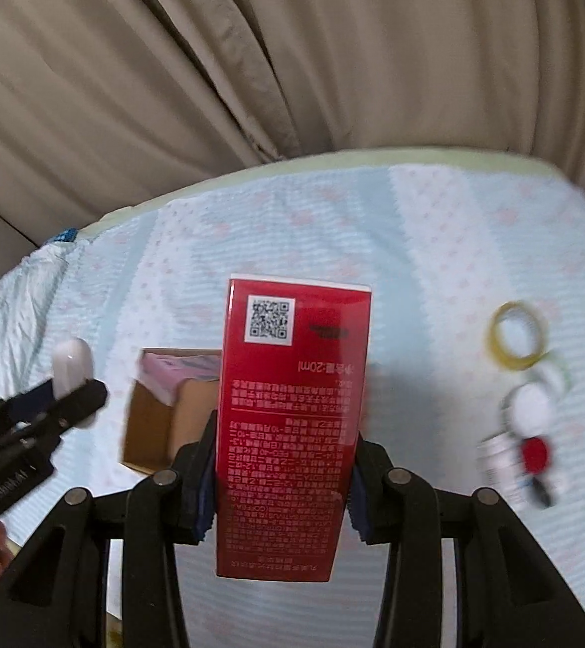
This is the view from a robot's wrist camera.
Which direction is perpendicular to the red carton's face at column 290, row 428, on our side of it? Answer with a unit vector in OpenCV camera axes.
(0.05, -0.04, -1.00)
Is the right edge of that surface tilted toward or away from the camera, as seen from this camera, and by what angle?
Away from the camera by 3°.
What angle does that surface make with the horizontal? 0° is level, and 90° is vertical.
30°.
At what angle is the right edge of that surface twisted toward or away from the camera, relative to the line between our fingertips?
Away from the camera by 1°.
